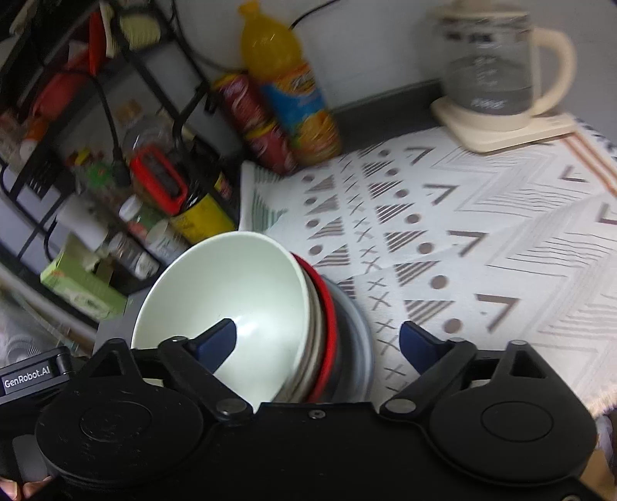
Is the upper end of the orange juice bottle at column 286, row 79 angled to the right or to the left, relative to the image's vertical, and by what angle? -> To the left by 27 degrees
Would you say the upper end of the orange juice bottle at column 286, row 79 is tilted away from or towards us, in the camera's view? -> Towards us
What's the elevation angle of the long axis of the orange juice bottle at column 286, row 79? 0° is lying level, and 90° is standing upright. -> 84 degrees
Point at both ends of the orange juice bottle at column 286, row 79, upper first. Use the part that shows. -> column 245, row 3 and column 325, row 160
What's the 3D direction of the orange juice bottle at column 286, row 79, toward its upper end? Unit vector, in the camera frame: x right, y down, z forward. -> x=-0.40, y=-0.64, z=-0.65
